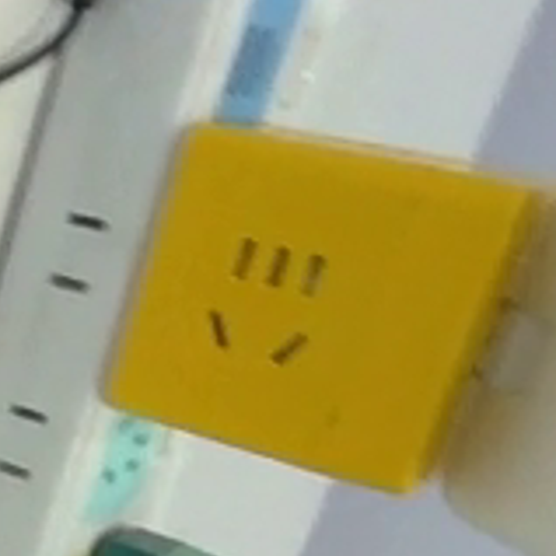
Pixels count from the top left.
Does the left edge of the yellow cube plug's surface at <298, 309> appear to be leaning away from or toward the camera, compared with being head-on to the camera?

Away from the camera

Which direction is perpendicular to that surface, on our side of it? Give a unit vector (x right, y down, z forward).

[-0.23, 0.04, -0.97]

